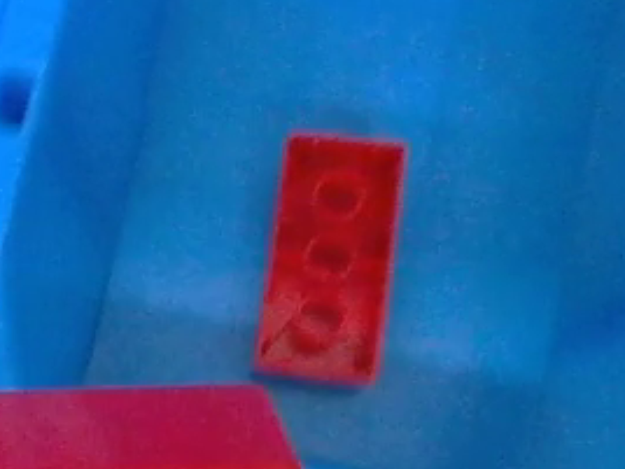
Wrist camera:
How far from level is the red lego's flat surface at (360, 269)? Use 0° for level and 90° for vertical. 7 deg
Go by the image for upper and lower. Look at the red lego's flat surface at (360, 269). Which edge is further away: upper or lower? The upper edge
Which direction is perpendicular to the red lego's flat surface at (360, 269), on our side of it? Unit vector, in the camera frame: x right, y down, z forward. (-0.02, -0.20, -0.98)
